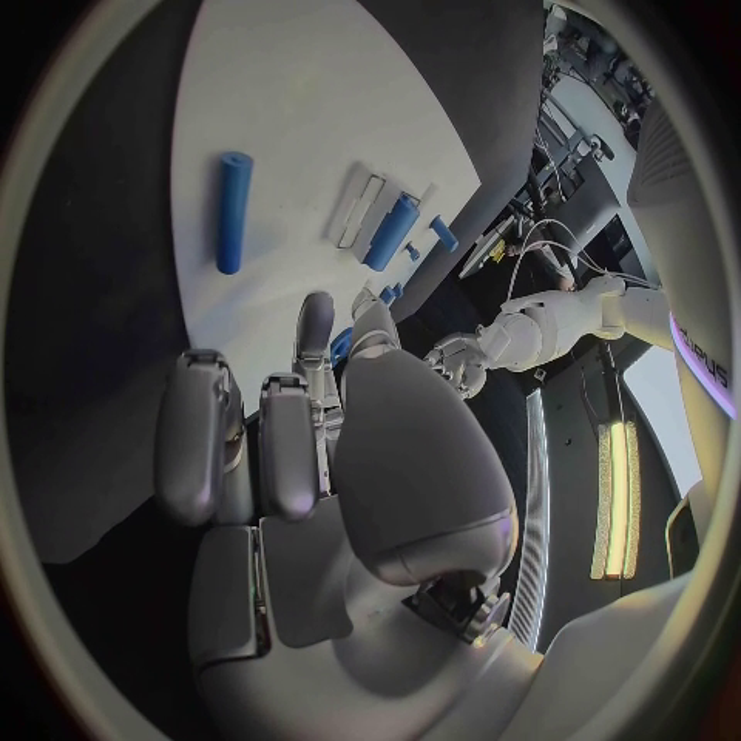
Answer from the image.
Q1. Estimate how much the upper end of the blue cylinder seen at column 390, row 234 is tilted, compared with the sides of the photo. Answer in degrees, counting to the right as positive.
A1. 31

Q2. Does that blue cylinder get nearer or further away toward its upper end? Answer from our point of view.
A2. Nearer.

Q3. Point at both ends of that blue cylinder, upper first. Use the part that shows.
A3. column 411, row 199 and column 371, row 268

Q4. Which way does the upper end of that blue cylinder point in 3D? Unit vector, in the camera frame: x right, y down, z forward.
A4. x=0.49, y=-0.43, z=-0.76

